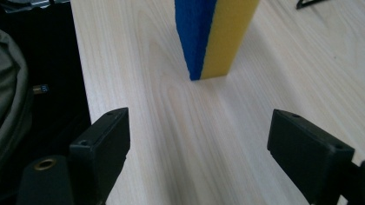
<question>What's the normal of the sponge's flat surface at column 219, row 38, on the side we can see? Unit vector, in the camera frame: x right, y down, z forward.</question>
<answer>x=0.19, y=0.88, z=-0.44</answer>
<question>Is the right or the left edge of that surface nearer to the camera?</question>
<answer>Left.</answer>
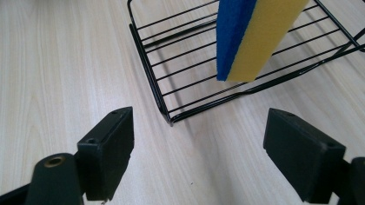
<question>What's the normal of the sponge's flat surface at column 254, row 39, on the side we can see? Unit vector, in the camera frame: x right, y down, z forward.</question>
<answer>x=-0.06, y=0.91, z=-0.42</answer>
